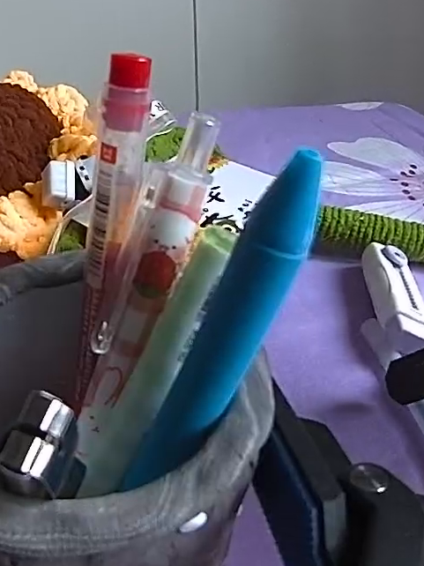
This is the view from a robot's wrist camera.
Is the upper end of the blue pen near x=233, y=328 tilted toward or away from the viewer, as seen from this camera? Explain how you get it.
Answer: Ends: upper x=315, y=151; lower x=138, y=498
Axis, lower to upper (right, down, forward): (0.40, -0.86, -0.33)
Result: toward the viewer
